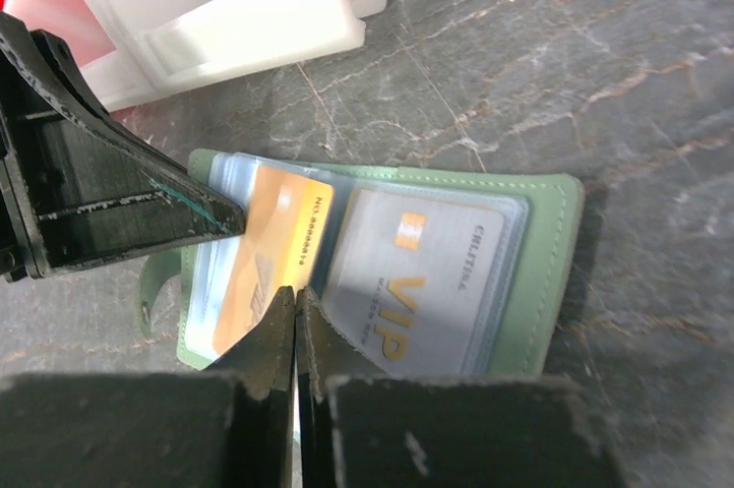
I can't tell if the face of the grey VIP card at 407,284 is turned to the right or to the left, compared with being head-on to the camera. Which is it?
to the left
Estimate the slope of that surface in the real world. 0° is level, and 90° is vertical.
4 degrees
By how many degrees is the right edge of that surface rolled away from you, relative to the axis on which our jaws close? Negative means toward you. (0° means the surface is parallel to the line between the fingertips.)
-44
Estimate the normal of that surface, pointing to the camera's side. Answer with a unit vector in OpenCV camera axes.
[-0.58, -0.18, -0.79]
